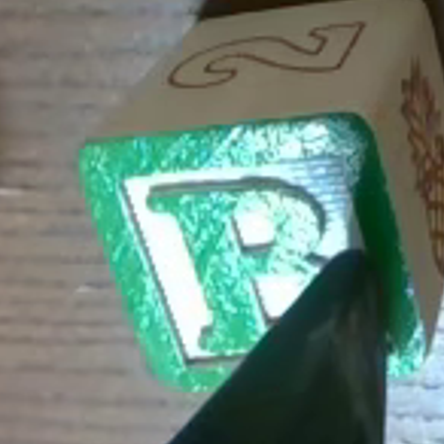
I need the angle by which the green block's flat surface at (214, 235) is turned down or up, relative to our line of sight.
33 degrees down
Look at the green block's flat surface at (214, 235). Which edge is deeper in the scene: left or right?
left
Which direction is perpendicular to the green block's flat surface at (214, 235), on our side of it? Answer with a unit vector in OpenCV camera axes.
(-0.35, 0.50, -0.79)
